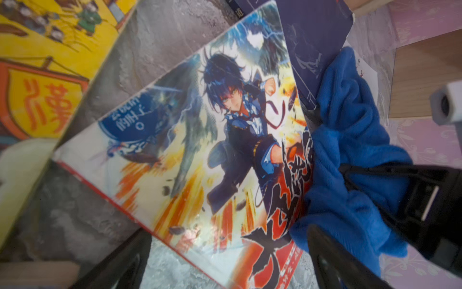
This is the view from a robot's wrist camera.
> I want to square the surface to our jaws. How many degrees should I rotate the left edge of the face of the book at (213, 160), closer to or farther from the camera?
turn it farther from the camera by 33°
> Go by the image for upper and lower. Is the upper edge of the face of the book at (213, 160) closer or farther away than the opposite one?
closer
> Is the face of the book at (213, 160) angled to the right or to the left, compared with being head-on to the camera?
right
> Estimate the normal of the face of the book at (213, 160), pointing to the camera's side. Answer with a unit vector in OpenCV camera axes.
(0.55, 0.08, -0.83)
